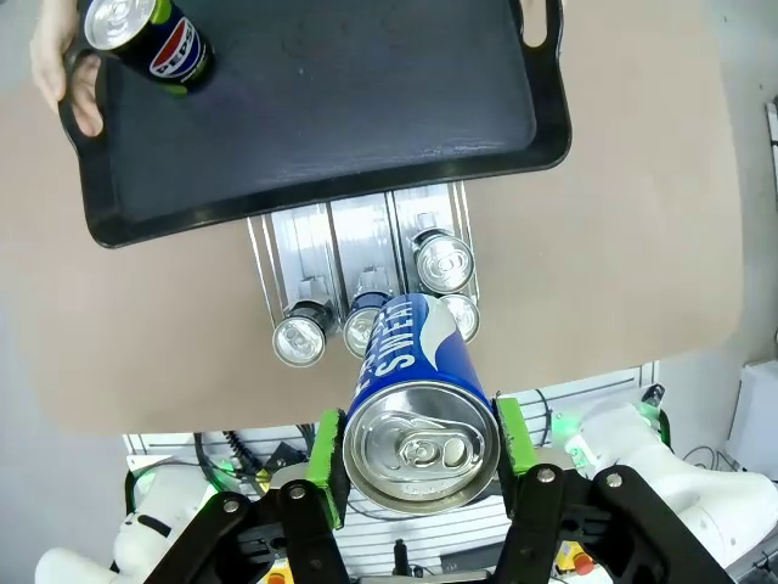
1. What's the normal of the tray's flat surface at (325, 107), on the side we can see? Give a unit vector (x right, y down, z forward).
x=0.02, y=0.22, z=-0.97
